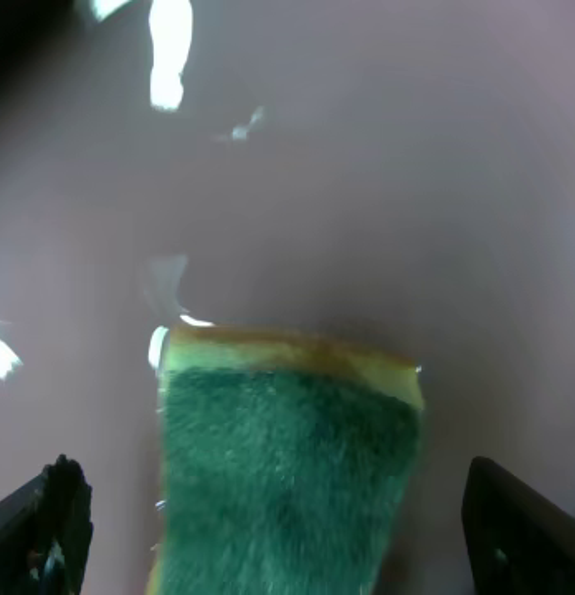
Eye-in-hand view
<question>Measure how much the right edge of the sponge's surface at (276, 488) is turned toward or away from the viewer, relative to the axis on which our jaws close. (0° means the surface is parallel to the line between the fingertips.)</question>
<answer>3° toward the viewer.</answer>
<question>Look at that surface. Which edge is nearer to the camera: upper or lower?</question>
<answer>The upper edge.</answer>
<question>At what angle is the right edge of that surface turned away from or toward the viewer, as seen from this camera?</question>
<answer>3° toward the viewer.</answer>
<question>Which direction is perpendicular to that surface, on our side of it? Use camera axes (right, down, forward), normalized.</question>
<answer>(-0.03, 0.16, -0.99)</answer>
